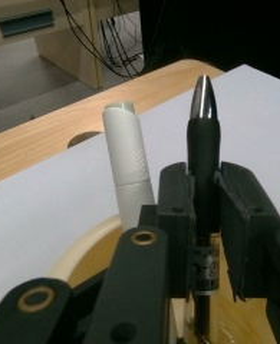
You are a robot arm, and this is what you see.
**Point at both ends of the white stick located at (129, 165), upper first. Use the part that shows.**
(119, 102) and (138, 227)

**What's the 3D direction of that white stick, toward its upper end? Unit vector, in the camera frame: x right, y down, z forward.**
x=-0.16, y=-0.97, z=0.21

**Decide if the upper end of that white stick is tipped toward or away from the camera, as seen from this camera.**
Away from the camera

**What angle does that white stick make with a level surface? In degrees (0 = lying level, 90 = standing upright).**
35°

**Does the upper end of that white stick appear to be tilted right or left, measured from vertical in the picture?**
Left

